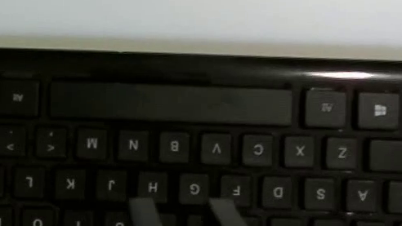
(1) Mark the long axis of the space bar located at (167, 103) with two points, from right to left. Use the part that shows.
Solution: (293, 109) and (49, 98)
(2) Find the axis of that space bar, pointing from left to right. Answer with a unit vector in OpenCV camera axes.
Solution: [0.98, 0.06, 0.17]
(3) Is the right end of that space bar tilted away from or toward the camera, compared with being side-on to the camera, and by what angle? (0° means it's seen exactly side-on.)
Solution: away from the camera by 7 deg
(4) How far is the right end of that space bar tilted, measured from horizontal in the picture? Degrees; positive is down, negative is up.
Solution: 3
